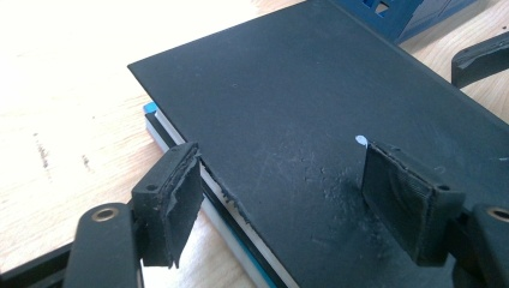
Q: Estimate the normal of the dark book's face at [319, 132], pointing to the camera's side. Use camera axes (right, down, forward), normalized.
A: x=0.12, y=-0.52, z=-0.85
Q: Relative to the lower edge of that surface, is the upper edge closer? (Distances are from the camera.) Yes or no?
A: no
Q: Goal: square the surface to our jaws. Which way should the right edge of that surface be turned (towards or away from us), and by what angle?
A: turn it 7 deg towards us
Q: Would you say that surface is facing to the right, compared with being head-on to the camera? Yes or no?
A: yes
